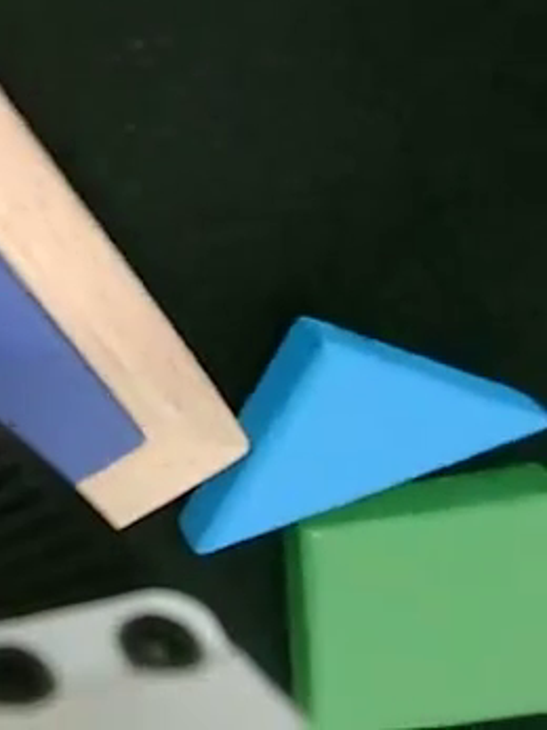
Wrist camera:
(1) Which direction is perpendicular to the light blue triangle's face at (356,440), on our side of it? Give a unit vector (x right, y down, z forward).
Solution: x=0.34, y=0.53, z=-0.78
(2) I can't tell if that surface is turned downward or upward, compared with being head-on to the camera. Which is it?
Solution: Down
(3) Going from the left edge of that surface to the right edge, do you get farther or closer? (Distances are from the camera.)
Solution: Farther
